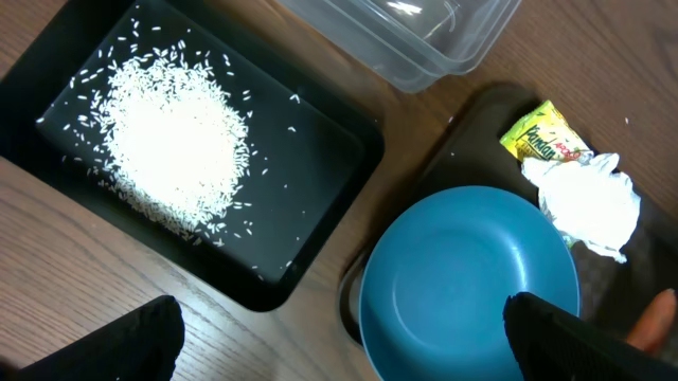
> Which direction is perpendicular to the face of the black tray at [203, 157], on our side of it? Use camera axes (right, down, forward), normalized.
[0.14, -0.03, -0.99]
